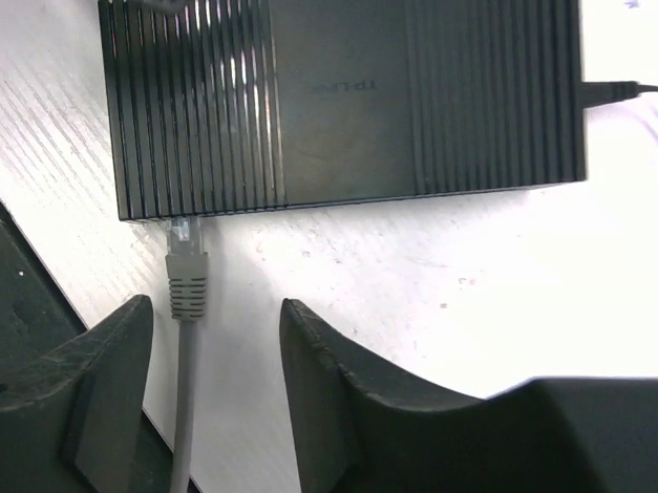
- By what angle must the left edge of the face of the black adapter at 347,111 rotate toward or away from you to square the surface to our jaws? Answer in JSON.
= {"turn": "toward", "degrees": 2}
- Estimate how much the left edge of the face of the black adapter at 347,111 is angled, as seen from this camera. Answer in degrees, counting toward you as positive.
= 13
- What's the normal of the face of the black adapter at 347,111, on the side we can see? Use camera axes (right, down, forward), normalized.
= x=0.20, y=0.06, z=-0.98
